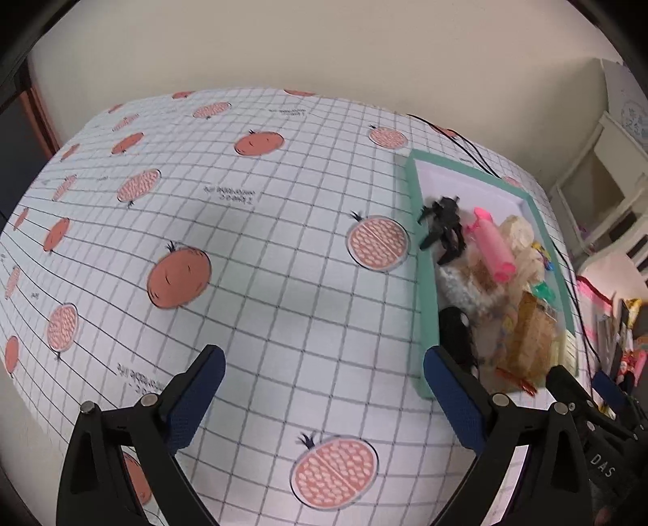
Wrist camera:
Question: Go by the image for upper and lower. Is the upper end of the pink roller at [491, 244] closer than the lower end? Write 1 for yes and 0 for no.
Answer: 0

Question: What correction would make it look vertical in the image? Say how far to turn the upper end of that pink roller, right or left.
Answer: turn it 24° right

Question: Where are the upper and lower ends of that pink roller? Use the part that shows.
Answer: [474, 208] and [506, 282]

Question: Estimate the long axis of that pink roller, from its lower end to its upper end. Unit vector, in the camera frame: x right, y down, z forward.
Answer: x=0.26, y=-0.62, z=0.74

